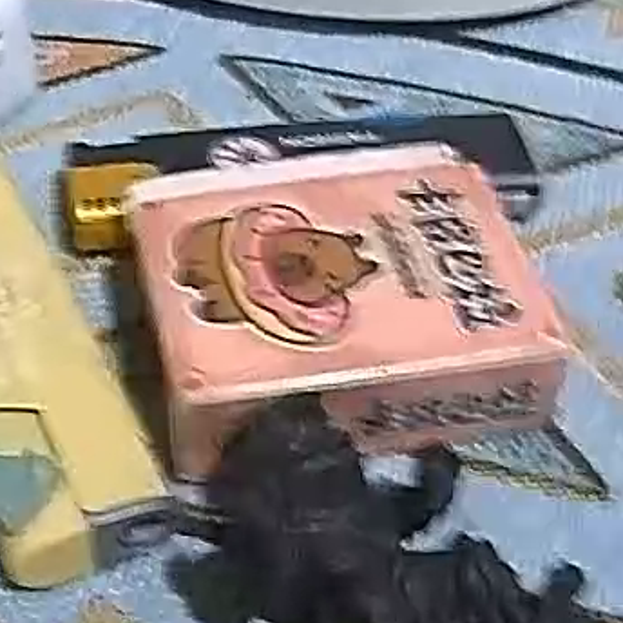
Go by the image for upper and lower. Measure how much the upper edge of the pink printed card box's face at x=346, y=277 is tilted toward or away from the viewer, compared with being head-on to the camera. away by 45 deg
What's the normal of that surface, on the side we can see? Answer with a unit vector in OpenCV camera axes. [0.05, -0.68, -0.73]
